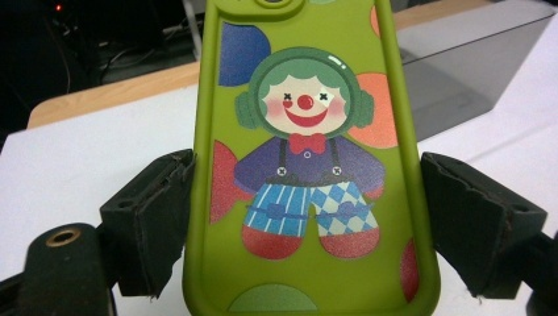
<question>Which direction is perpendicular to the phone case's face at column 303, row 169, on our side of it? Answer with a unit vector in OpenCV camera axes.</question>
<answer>x=-0.02, y=-0.27, z=-0.96</answer>
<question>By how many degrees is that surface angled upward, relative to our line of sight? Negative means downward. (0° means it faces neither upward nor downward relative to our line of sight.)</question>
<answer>14</answer>
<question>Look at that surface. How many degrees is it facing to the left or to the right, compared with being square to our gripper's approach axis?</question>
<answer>1 degree to the left</answer>
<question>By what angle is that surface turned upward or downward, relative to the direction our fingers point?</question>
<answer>33 degrees upward</answer>
